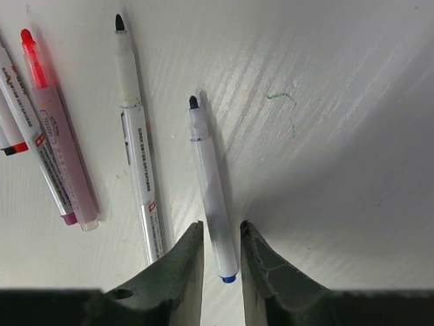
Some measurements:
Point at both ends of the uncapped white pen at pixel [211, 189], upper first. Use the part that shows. [193, 96] and [229, 283]
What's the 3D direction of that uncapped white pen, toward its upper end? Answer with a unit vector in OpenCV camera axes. x=-0.17, y=-0.94, z=-0.31
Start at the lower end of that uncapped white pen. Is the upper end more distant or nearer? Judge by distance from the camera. Nearer
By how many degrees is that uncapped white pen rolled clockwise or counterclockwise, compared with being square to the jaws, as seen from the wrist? 11 degrees counterclockwise
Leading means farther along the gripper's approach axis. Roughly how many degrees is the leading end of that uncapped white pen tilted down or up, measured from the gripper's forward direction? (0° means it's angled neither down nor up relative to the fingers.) 62 degrees up
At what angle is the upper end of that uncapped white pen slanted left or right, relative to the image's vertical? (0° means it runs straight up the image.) 11 degrees left
